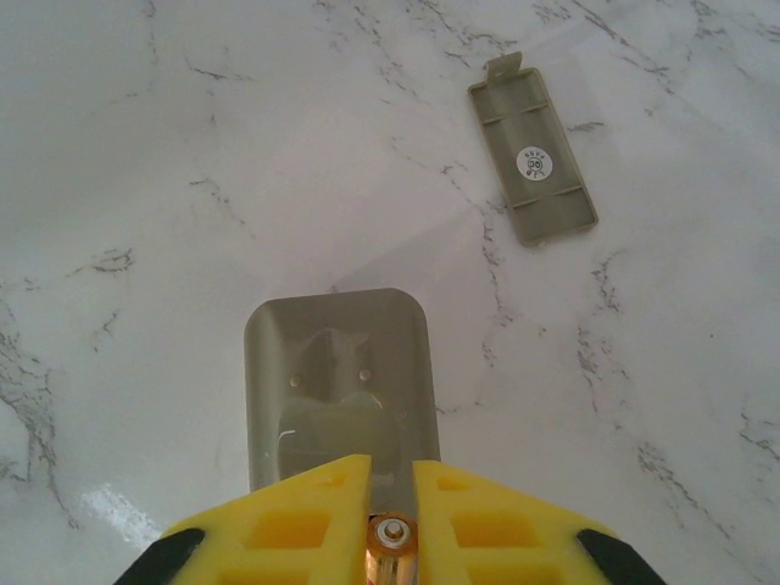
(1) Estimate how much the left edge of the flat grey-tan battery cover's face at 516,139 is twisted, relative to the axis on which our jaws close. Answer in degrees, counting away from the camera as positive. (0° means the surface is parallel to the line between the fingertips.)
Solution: 4
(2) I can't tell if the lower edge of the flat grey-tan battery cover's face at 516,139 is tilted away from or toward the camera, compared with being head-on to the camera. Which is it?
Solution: toward
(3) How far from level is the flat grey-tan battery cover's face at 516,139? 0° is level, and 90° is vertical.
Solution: 1°
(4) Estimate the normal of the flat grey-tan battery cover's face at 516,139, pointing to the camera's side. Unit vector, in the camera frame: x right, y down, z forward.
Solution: [-0.08, -0.20, -0.98]
